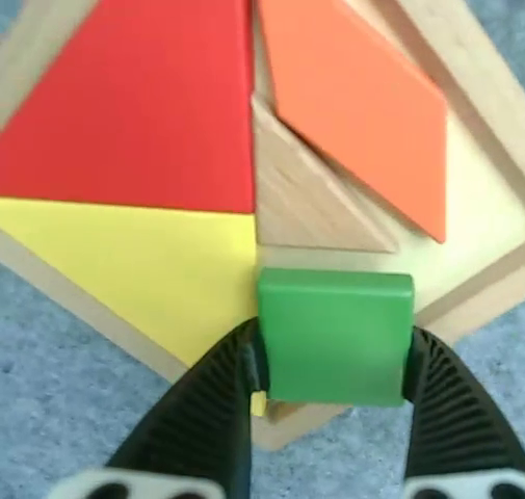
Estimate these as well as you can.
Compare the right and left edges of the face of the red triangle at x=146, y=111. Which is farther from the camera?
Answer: Left
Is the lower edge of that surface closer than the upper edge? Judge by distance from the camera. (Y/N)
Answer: N
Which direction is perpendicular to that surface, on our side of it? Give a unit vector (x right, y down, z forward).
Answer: x=-0.19, y=0.47, z=-0.86
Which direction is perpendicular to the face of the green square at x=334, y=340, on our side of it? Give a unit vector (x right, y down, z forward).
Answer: x=-0.22, y=0.45, z=-0.87
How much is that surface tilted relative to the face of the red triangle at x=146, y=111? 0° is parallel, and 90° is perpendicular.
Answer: 2°
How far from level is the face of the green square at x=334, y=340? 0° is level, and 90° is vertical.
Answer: 4°
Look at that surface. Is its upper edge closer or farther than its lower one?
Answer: Closer
